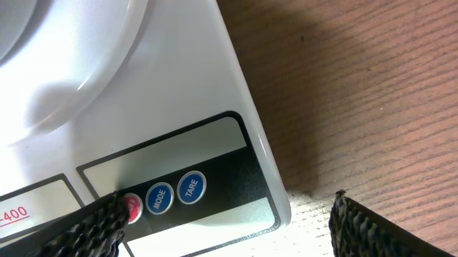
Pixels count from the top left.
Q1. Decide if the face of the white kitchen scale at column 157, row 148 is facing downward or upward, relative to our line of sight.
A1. Down

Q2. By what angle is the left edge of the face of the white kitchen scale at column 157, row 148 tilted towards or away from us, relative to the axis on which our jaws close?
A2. Towards by 1 degree

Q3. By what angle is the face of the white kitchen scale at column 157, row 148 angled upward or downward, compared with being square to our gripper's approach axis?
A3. Up by 13 degrees

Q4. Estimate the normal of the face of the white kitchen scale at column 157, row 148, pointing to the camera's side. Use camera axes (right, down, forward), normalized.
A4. (0.01, 0.23, -0.97)

